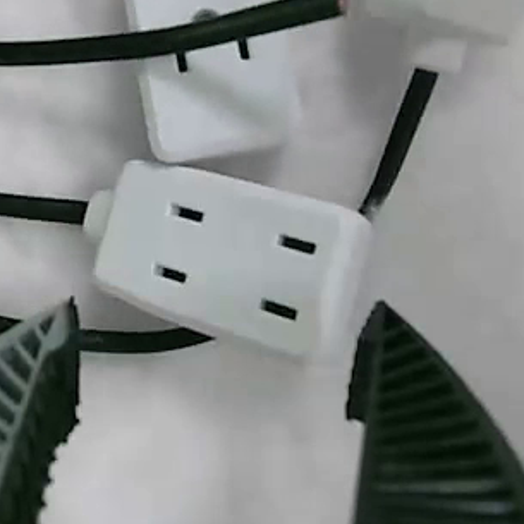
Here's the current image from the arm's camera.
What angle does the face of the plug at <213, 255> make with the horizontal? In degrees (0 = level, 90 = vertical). 27 degrees
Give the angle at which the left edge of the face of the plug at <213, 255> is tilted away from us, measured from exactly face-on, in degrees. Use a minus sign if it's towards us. 19
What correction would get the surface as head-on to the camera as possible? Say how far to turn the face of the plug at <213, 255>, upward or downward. 0 degrees
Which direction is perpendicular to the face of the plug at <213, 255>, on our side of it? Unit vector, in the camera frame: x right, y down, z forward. [-0.26, 0.00, -0.96]
